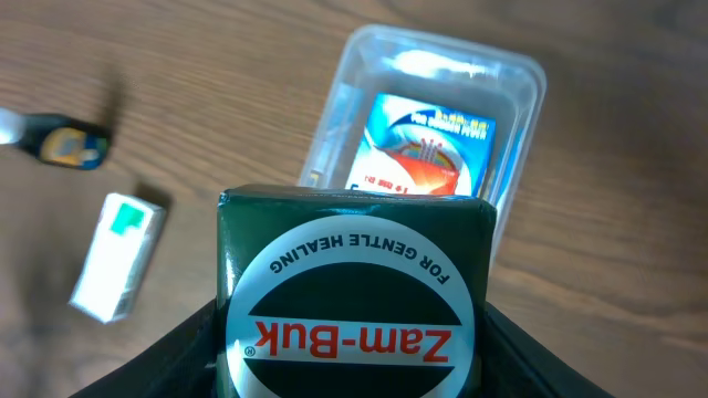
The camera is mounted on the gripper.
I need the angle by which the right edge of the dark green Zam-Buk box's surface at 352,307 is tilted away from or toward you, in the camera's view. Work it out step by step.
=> Normal (right, down, forward): x=0.03, y=0.02, z=-1.00
Result: 2° away from me.
